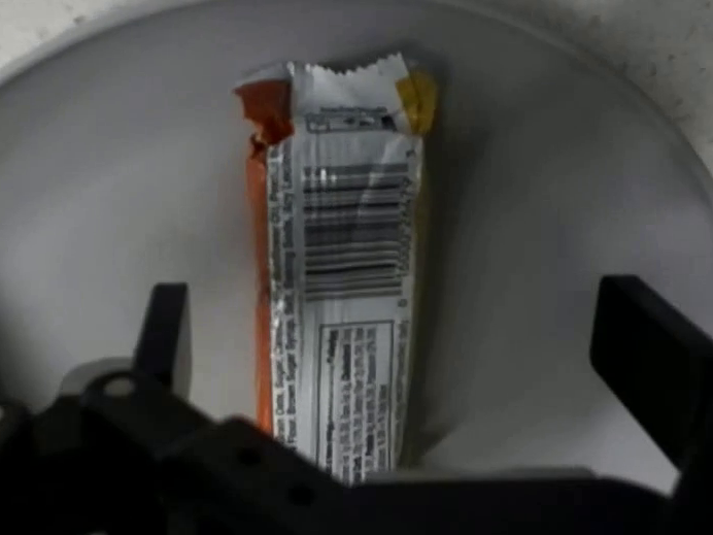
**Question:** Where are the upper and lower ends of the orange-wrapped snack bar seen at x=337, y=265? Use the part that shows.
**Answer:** x=348, y=55 and x=326, y=481

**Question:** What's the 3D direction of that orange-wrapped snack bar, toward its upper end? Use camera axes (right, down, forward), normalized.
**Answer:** [0.06, -0.92, -0.40]

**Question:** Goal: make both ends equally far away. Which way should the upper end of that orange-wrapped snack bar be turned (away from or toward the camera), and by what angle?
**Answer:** turn it away from the camera by 25°

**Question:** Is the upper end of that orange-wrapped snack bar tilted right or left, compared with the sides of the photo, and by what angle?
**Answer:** right by 3°

